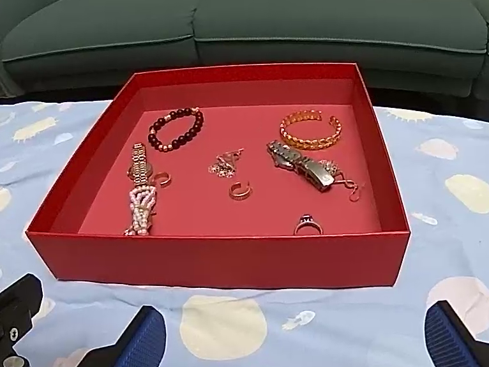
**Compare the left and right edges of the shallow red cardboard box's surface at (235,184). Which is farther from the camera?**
left

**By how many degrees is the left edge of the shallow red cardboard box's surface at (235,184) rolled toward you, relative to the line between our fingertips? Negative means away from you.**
-1

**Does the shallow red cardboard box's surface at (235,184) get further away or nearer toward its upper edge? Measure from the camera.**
further away

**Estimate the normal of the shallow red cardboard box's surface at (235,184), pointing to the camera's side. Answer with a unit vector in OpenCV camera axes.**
(-0.10, -0.75, -0.65)

